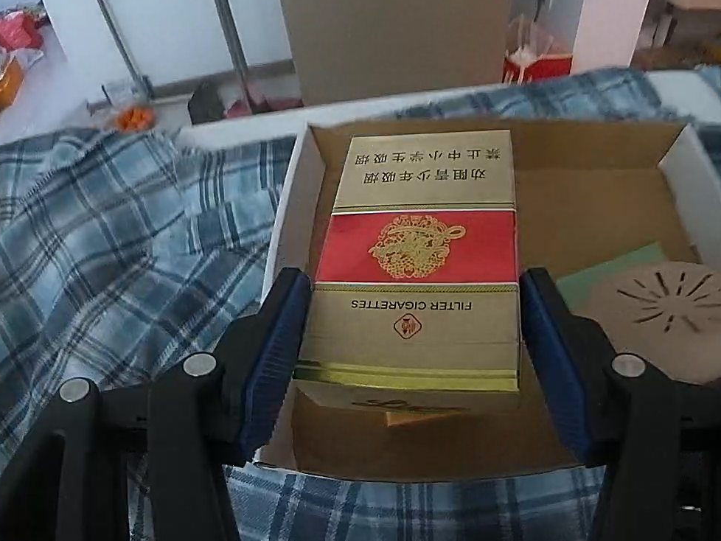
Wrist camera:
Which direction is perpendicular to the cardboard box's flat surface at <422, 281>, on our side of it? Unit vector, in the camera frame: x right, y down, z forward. (-0.25, -0.49, -0.83)
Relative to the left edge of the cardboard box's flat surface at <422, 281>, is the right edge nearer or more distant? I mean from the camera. nearer
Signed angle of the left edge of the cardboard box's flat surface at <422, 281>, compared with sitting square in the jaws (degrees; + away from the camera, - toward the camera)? 10
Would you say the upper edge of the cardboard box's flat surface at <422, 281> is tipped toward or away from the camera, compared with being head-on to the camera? away
